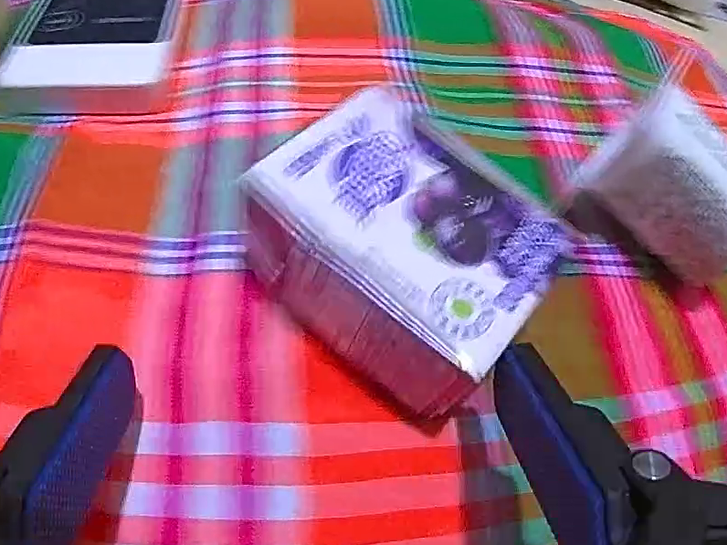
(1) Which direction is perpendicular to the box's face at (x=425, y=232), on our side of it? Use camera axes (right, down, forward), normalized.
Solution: (0.22, -0.44, -0.87)
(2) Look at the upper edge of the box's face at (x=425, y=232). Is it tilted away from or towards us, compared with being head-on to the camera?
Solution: away
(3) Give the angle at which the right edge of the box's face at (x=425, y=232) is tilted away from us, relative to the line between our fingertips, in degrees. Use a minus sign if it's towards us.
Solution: 8
